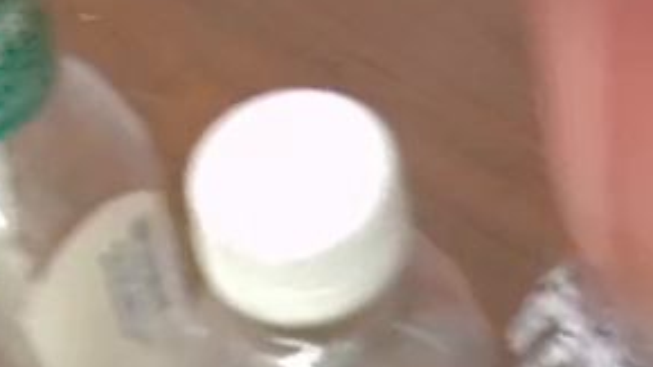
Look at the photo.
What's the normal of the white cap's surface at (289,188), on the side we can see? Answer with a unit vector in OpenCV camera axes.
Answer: [-0.10, -0.65, -0.75]
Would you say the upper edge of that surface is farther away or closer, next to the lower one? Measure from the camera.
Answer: farther away
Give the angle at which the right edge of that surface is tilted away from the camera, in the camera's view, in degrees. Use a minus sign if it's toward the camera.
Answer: -9
